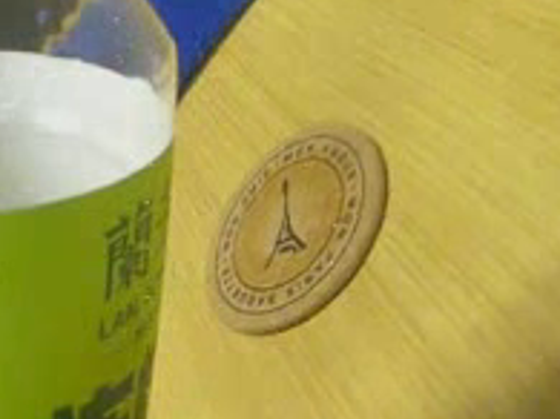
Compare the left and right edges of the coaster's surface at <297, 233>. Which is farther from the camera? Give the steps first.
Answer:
Normal (right, down, forward): (-0.72, -0.40, -0.57)
Result: The left edge
